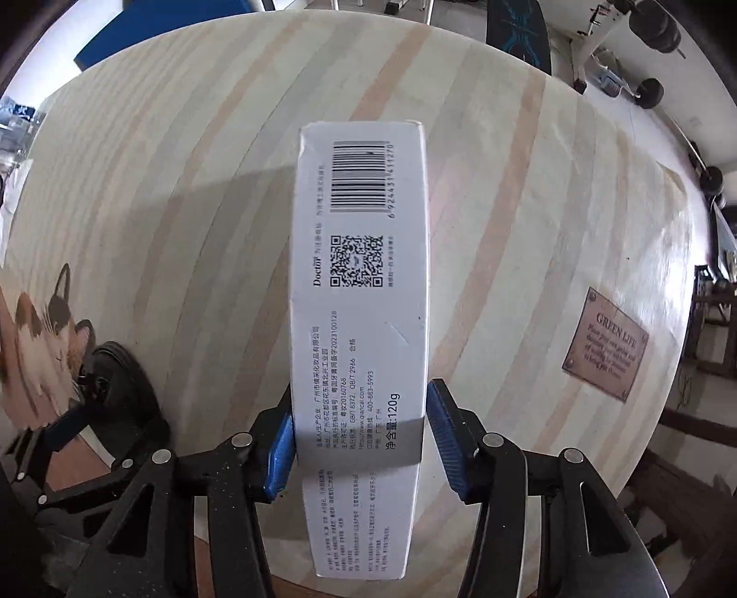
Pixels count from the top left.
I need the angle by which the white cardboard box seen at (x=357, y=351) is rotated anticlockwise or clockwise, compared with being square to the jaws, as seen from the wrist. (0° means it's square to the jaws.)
1° clockwise

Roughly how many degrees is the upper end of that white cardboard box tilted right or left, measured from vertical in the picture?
1° right

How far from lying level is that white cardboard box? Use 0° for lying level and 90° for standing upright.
2°

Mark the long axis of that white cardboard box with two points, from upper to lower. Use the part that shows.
(x=365, y=119) and (x=354, y=579)

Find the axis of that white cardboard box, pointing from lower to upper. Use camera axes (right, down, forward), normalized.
x=0.03, y=-1.00, z=0.01

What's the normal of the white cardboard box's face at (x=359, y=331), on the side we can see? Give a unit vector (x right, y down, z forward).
x=0.01, y=0.00, z=-1.00

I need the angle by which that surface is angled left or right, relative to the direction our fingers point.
0°

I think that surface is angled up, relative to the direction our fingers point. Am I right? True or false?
True

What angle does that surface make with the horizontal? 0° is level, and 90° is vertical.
2°

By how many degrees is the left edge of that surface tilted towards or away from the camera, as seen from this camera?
1° away

